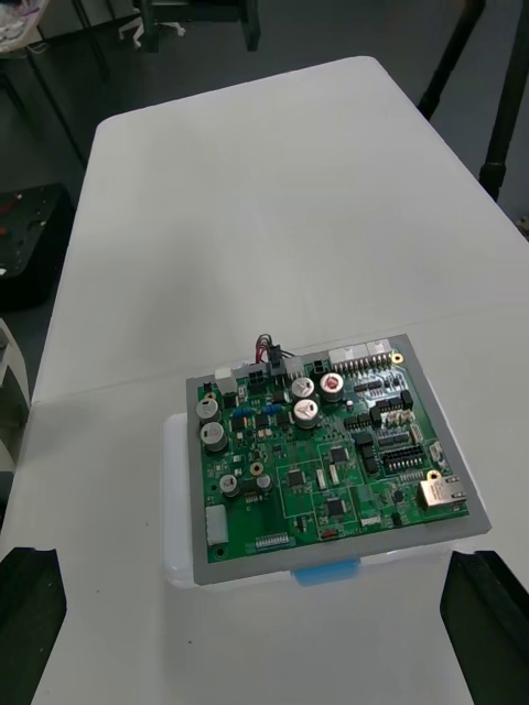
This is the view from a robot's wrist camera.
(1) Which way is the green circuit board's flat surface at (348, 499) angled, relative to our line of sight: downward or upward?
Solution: up
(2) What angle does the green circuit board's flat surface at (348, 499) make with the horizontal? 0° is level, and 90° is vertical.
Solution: 2°
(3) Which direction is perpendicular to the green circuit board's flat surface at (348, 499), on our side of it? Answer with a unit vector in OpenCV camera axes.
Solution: [-0.16, -0.58, -0.80]
